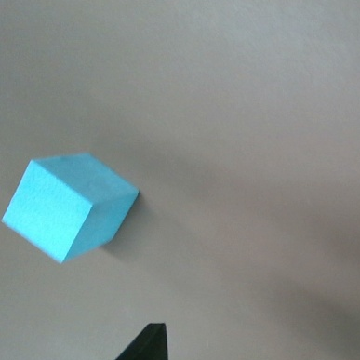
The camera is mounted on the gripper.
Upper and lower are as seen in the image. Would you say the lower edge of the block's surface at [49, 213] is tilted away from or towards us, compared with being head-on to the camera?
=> Away from us
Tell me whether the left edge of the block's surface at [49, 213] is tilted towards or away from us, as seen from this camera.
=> Away from us
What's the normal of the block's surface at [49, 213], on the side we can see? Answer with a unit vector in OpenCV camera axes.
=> x=-0.42, y=0.17, z=-0.89
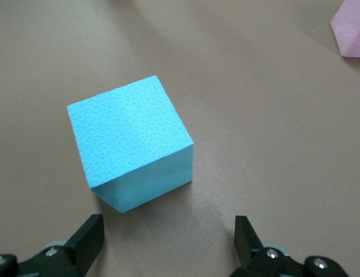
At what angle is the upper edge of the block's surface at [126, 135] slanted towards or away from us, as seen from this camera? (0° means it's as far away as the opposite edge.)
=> 30 deg away from us
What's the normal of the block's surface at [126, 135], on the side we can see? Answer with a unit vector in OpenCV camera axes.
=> x=-0.01, y=-0.48, z=-0.88
